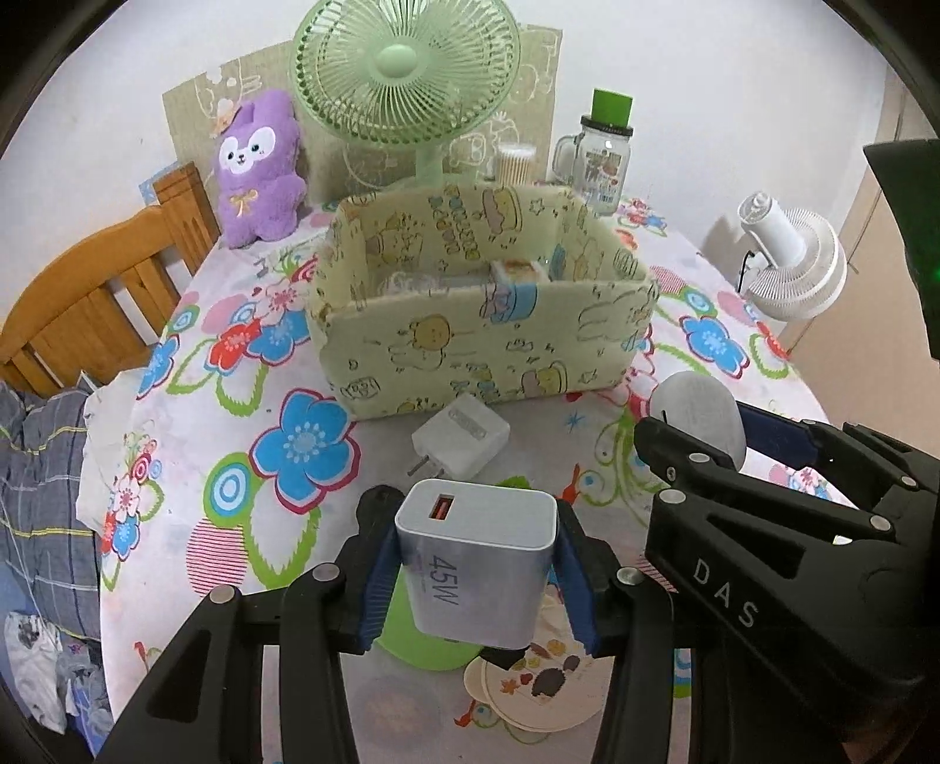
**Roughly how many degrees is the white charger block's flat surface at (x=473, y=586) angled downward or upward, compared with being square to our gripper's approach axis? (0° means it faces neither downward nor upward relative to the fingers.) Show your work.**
Normal (right, down, forward): x=-0.22, y=0.24, z=-0.95
Fingers: x=0.00, y=-0.19, z=0.98
Result: 4 deg down

